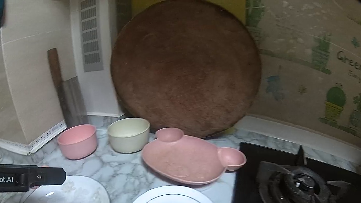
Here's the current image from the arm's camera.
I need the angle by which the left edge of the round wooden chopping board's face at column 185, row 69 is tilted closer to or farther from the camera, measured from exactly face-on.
10° farther
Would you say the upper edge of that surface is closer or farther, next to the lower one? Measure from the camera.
Closer
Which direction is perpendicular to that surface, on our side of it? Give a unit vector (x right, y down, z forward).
[-0.20, 0.35, -0.91]
